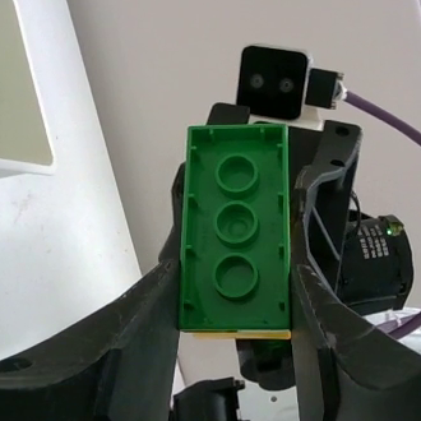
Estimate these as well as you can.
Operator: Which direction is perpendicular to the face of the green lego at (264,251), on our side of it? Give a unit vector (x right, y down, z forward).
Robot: [-0.15, -0.48, -0.87]
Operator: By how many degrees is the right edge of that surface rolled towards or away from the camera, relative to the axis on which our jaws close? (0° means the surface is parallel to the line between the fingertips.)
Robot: 3 deg towards the camera
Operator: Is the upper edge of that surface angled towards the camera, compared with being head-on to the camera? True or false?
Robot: false
